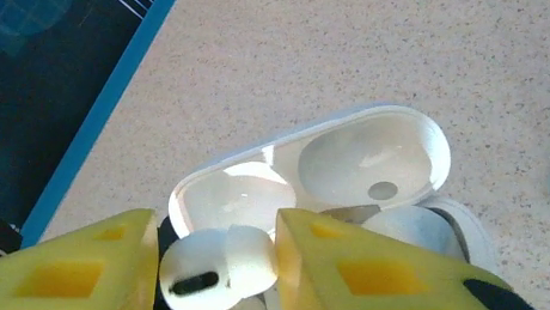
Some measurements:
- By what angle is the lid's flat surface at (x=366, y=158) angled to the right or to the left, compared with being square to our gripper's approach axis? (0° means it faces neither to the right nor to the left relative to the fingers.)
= 20 degrees left
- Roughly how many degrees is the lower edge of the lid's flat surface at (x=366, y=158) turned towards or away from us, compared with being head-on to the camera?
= 24 degrees away
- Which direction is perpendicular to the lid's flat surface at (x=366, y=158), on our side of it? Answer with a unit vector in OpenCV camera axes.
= [-0.22, 0.39, -0.89]
